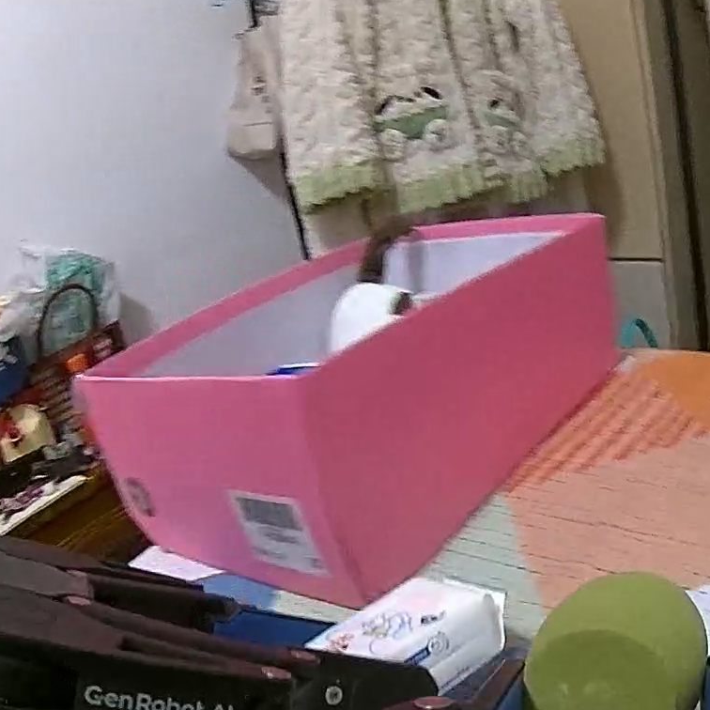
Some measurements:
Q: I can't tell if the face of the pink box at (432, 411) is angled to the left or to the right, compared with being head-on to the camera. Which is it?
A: Right.
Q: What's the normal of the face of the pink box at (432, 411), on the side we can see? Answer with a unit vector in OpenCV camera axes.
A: x=0.72, y=0.02, z=-0.69
